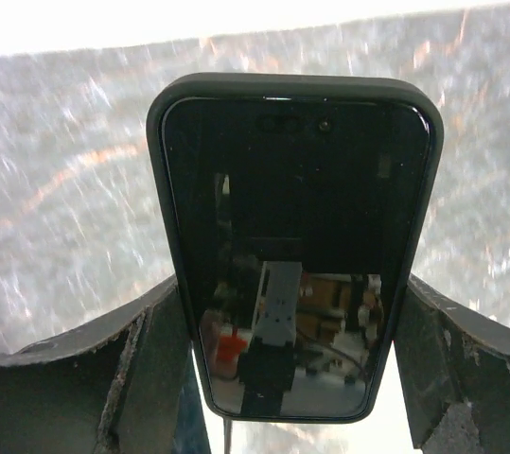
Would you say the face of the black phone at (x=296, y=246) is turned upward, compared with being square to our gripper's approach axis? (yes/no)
yes
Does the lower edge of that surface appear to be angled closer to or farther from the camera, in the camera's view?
farther
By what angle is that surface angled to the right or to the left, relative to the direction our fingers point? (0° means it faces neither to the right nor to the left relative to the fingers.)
right by 1 degree
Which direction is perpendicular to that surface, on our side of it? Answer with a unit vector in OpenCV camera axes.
[-0.09, 0.56, -0.83]
